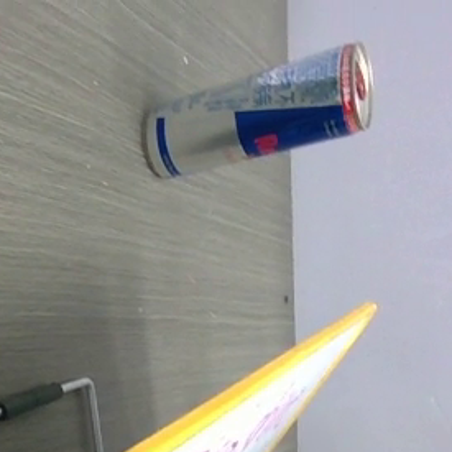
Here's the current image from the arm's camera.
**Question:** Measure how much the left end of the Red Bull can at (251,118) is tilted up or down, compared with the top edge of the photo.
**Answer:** 16 degrees down

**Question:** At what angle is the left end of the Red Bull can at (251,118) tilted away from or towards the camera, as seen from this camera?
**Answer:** 15 degrees away

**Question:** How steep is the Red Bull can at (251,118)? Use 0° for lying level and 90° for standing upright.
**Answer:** 88 degrees

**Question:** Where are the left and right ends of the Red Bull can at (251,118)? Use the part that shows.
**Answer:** (145,147) and (373,83)

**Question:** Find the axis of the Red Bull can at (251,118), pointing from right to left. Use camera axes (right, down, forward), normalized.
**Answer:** (-0.95, 0.14, 0.29)

